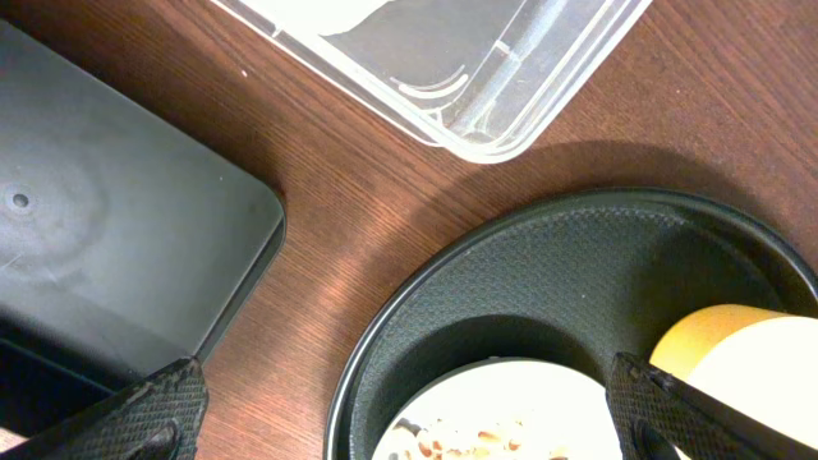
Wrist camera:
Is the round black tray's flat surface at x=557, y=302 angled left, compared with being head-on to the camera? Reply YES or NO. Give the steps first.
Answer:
Normal (right, down, forward): [0.09, 0.22, -0.97]
Result: NO
